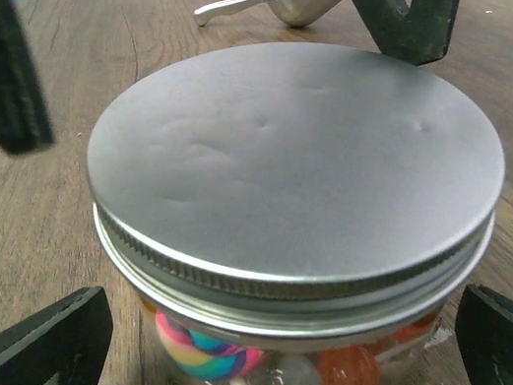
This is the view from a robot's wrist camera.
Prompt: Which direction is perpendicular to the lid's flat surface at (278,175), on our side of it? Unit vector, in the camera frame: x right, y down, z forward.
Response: (-0.03, -0.68, -0.73)

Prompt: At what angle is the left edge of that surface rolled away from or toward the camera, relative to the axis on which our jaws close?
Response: 1° toward the camera

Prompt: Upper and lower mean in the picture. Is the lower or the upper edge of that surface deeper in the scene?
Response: The upper edge

